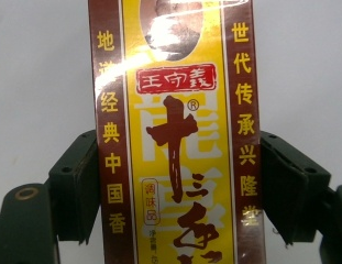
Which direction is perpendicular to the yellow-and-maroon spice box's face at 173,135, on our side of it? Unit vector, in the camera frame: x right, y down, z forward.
(0.05, -0.01, -1.00)
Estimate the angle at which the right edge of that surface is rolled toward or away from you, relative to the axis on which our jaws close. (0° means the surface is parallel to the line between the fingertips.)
2° toward me
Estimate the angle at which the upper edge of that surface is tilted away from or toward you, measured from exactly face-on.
0°
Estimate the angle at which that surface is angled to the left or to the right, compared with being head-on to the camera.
3° to the right
